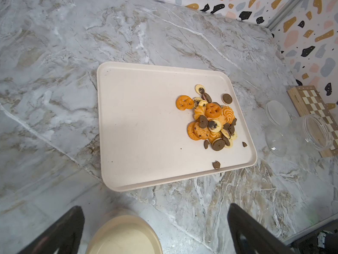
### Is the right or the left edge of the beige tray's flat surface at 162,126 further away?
Right.

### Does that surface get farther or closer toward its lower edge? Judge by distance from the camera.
Closer.

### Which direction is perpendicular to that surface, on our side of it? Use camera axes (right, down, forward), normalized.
x=0.37, y=-0.36, z=-0.85

